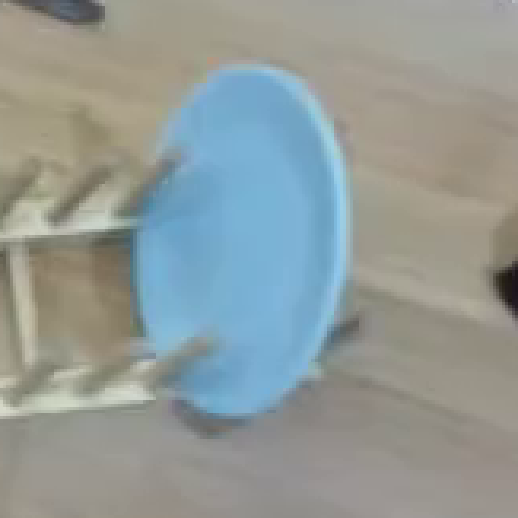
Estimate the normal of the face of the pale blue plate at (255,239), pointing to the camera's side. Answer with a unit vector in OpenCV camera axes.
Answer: (-0.85, -0.01, -0.53)
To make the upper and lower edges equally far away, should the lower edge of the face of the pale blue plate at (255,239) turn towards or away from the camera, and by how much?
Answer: Turn it away from the camera by 1°
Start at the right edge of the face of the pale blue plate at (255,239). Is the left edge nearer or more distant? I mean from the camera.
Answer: More distant
